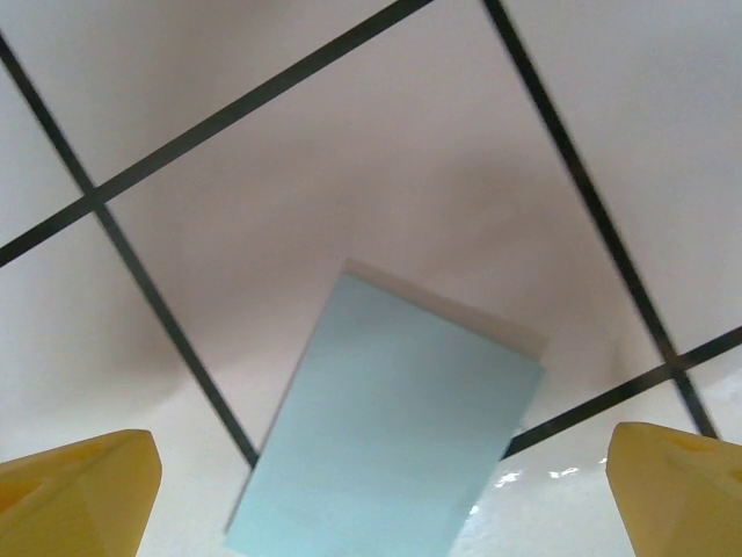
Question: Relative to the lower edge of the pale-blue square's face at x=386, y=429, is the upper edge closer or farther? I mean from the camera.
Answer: Closer.

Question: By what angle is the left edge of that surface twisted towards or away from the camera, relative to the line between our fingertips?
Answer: Away from the camera by 3°.

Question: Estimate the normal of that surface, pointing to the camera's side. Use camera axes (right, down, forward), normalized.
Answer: x=-0.06, y=0.11, z=-0.99

